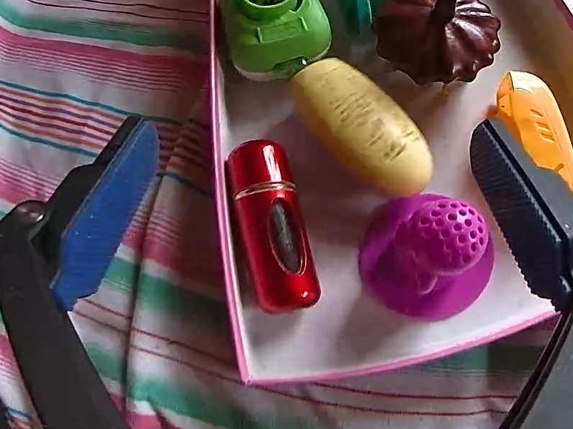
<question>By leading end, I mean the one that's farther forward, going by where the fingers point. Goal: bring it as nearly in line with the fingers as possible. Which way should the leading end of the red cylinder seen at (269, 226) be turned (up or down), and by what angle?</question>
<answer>Turn it 31 deg down</answer>
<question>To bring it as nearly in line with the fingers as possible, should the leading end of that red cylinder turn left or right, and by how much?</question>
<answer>Turn it 17 deg right</answer>
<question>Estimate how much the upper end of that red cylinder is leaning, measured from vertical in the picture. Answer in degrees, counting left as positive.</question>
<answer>14</answer>
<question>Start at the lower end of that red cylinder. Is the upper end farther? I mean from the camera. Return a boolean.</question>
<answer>True</answer>
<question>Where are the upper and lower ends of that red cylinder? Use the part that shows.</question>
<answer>(249, 141) and (292, 310)</answer>
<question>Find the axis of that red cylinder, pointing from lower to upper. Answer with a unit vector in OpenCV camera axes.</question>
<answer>x=-0.23, y=-0.94, z=0.27</answer>
